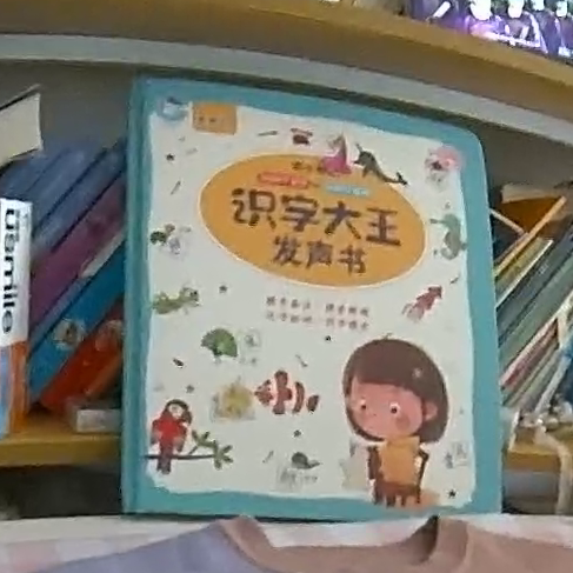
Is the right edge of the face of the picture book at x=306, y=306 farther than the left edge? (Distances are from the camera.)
yes
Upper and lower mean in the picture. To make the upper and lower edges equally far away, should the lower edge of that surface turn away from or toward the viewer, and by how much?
turn it 17° away from the viewer
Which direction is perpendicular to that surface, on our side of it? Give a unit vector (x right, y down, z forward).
x=0.30, y=-0.30, z=-0.91
